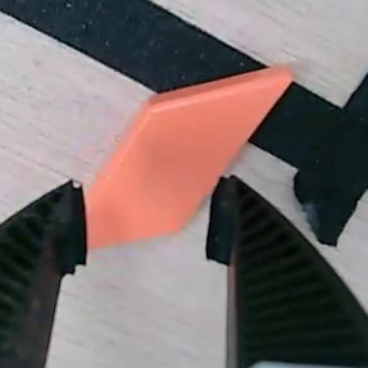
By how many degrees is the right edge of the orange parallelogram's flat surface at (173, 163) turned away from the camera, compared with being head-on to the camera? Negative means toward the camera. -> 4
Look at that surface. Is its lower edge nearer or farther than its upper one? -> Farther
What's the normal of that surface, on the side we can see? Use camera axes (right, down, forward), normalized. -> x=0.08, y=0.52, z=-0.85
